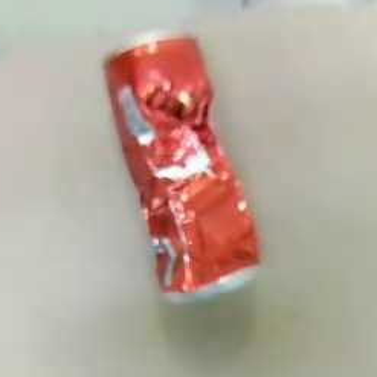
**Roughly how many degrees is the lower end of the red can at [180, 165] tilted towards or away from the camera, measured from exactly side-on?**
6° towards.

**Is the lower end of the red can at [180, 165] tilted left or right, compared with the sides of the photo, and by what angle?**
17° right.

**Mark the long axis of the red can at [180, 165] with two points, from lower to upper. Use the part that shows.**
[217, 291] and [142, 40]

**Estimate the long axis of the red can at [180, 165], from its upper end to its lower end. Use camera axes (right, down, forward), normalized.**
[0.28, 0.96, -0.05]

